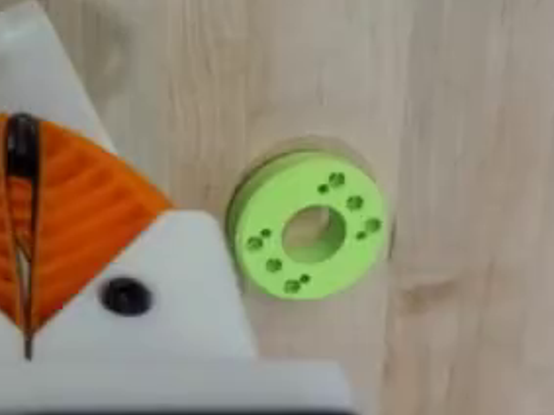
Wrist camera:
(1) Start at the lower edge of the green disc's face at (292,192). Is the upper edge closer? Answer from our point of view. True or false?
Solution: true
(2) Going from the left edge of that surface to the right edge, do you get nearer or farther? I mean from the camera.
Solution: farther
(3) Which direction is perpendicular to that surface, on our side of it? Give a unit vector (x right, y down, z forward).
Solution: [0.37, 0.41, -0.83]
